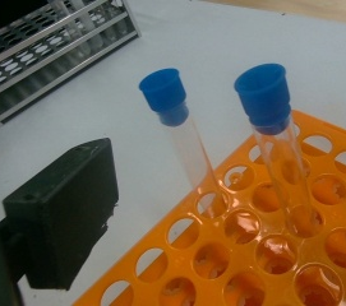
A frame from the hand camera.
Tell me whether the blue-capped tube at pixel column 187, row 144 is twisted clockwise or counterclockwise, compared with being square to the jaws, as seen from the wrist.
CCW

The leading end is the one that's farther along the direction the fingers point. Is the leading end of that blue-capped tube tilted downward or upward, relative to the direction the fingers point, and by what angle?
down by 63°

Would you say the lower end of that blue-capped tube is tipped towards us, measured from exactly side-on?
nope

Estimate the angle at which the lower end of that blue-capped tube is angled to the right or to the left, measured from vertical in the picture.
right by 24°

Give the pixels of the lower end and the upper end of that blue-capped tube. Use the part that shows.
column 219, row 215 and column 155, row 72

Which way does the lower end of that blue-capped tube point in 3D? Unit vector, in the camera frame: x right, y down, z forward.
x=0.35, y=0.68, z=0.65

